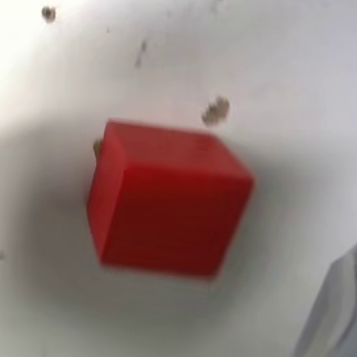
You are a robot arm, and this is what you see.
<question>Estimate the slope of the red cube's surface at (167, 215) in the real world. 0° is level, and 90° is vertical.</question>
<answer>1 deg.</answer>
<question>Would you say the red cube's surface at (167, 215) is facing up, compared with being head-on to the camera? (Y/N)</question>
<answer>N</answer>
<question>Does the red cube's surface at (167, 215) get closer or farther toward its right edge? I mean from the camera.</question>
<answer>Farther.</answer>
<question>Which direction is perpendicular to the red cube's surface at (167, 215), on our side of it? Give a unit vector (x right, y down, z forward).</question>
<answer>x=0.23, y=0.45, z=-0.86</answer>
